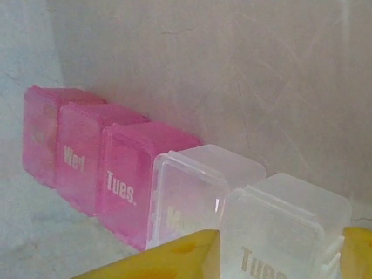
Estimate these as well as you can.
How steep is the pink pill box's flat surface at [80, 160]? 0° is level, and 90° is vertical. 4°.
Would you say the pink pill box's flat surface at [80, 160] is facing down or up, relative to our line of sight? Down.
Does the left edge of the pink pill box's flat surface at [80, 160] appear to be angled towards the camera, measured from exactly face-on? Nope.
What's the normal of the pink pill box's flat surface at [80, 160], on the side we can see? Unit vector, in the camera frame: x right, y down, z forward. [-0.70, 0.11, -0.70]
